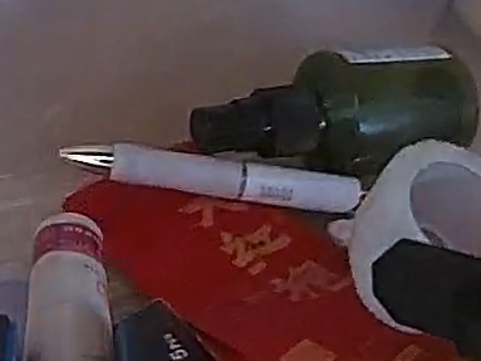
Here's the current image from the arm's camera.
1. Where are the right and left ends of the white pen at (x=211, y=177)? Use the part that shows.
(x=363, y=200) and (x=59, y=153)
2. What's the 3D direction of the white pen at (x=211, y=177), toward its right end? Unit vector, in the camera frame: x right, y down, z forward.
(0.98, 0.15, 0.11)
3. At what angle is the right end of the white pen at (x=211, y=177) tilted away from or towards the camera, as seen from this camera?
4 deg away
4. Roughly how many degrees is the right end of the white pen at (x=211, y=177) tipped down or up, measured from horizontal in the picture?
9 deg down
